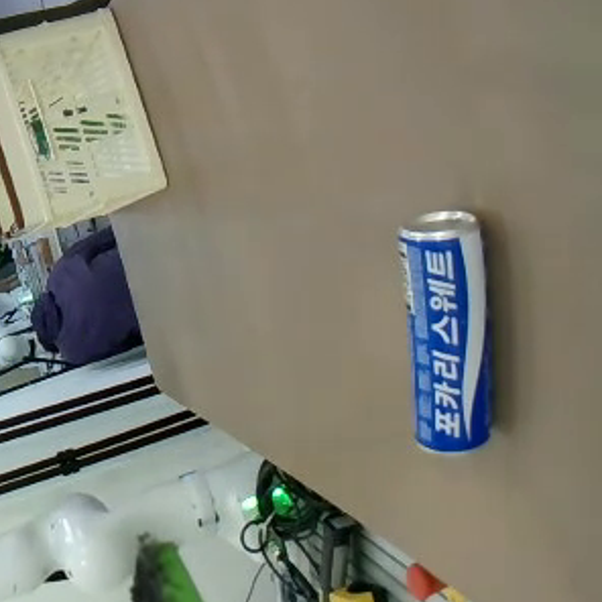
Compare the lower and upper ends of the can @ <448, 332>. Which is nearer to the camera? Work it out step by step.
Ends: lower <456, 452>; upper <431, 212>
Axis, upper to lower (right, down, forward): [0.18, 0.95, 0.27]
Result: the upper end
